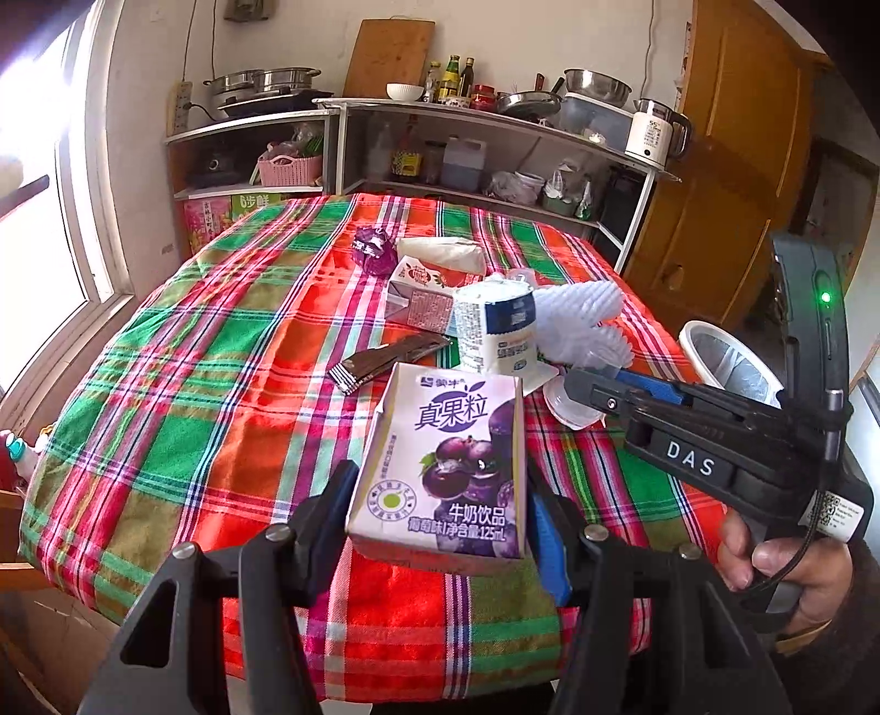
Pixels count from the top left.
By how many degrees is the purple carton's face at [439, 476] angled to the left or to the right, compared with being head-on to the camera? To the right by 2 degrees.
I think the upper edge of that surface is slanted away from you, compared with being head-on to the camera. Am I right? Yes.
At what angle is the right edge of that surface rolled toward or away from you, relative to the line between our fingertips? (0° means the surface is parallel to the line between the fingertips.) 0 degrees.
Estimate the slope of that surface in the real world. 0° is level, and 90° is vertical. 7 degrees.
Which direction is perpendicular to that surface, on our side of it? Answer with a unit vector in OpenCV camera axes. (0.03, -0.74, -0.67)
